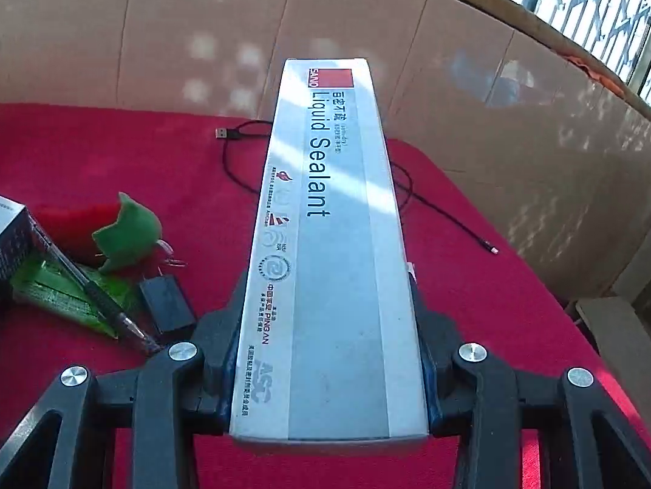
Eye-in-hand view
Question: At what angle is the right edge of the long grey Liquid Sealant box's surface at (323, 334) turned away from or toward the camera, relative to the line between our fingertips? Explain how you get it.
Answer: Normal (right, down, forward): x=-0.01, y=-0.64, z=-0.76
Line between the fingertips: x=1.00, y=0.00, z=0.00
Result: 1° toward

